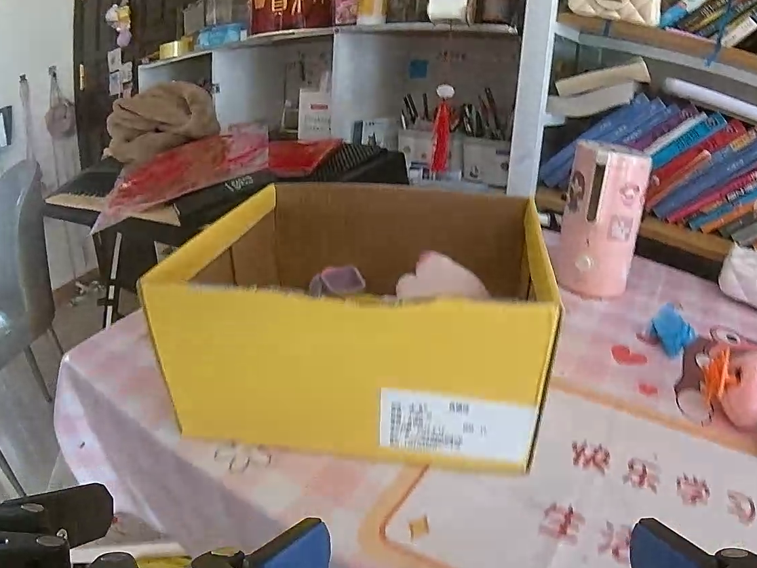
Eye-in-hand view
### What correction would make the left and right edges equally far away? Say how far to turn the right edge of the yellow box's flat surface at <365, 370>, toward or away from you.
Turn it 15 deg away from me

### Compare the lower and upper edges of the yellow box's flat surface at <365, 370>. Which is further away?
The lower edge

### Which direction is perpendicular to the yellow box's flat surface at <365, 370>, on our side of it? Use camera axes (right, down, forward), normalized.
[-0.19, 0.42, -0.89]

